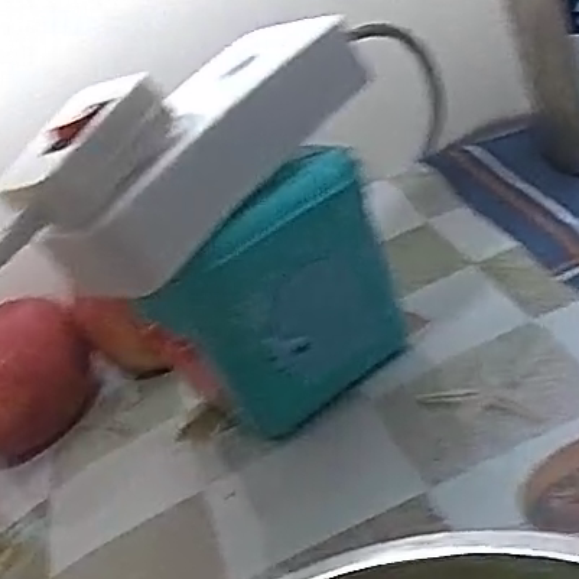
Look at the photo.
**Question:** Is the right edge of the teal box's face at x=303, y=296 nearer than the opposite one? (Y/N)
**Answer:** N

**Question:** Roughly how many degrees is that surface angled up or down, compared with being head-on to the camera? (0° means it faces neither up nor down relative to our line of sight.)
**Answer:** Down by 17°.

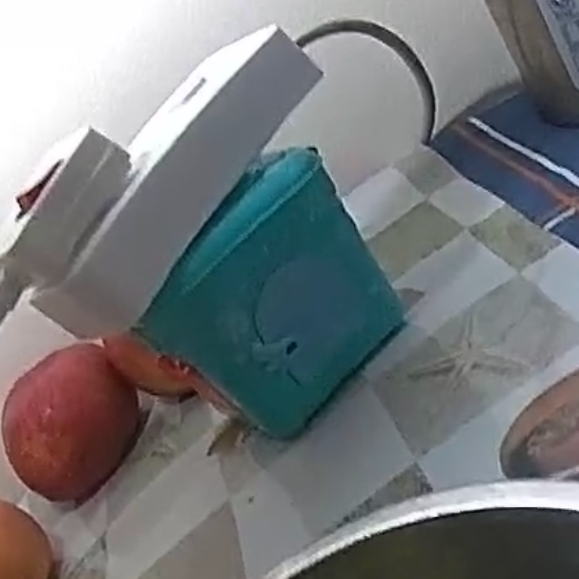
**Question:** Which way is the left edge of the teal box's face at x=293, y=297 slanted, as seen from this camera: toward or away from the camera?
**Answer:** Toward the camera.

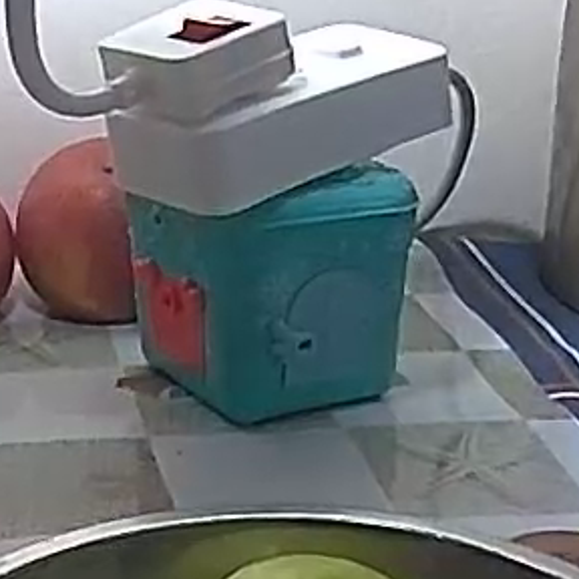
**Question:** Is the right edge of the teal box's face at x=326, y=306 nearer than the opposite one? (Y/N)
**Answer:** N

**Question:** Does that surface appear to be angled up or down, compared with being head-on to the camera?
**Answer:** Down.

